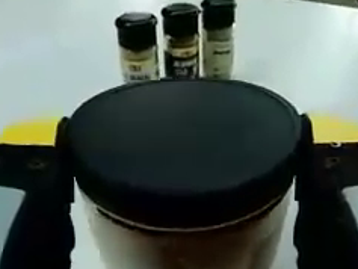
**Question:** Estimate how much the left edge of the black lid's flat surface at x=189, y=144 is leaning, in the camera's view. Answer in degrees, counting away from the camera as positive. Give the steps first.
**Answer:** Normal (right, down, forward): [-0.01, -0.81, -0.59]
Result: 0

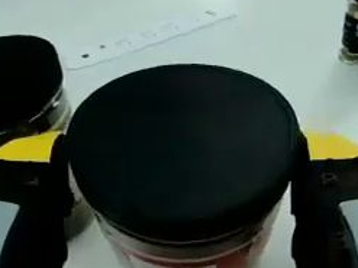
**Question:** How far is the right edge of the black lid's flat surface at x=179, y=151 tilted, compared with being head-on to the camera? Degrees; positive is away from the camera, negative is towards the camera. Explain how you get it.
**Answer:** Normal (right, down, forward): [-0.05, -0.68, -0.73]
Result: -4

